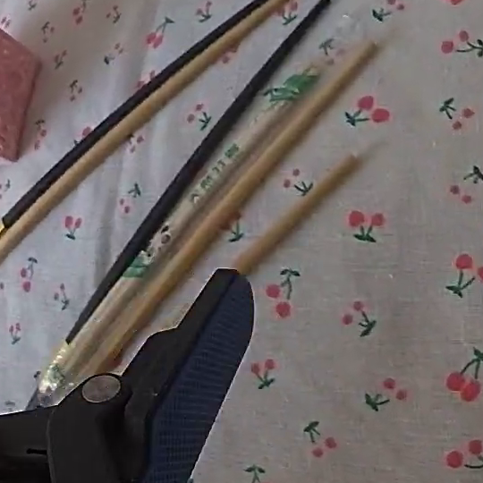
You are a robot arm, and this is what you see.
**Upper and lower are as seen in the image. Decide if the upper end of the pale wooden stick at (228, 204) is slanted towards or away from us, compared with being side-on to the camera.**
Towards

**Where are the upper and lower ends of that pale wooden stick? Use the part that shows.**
(373, 41) and (93, 373)

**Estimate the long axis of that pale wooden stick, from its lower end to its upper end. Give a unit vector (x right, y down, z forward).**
x=0.64, y=-0.74, z=-0.20

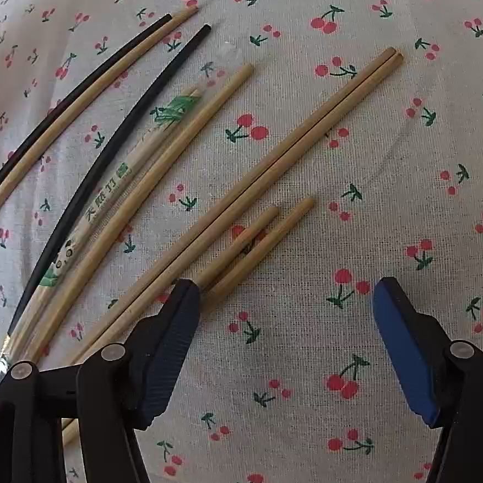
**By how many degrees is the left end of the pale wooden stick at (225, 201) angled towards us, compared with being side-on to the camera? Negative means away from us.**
-7

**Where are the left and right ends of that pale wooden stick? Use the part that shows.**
(67, 362) and (394, 49)

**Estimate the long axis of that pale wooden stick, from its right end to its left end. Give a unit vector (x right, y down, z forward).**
x=-0.72, y=0.68, z=0.12

